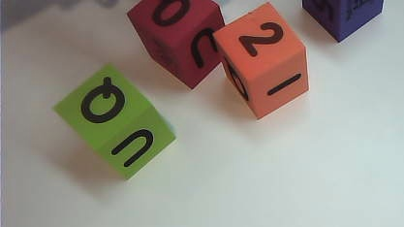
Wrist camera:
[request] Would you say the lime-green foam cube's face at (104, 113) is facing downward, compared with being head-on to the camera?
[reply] Nope.
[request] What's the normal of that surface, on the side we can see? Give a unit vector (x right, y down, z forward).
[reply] x=-0.24, y=-0.52, z=-0.82
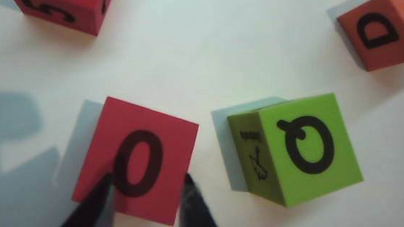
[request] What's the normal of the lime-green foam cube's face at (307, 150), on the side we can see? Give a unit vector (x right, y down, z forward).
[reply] x=0.27, y=-0.08, z=-0.96
